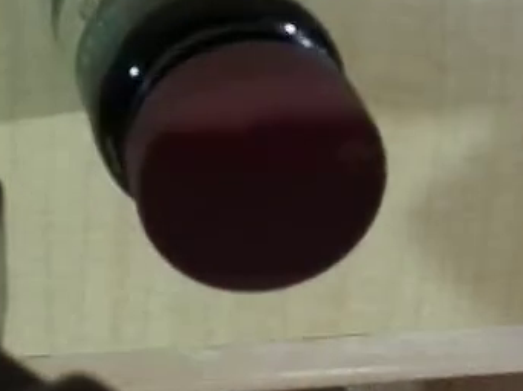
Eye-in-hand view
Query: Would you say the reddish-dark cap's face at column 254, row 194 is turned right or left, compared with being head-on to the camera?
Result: right
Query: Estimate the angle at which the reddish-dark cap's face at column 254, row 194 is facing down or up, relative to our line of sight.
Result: down by 23°
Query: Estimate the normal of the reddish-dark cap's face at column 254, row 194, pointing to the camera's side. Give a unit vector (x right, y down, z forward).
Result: x=0.21, y=0.39, z=-0.90
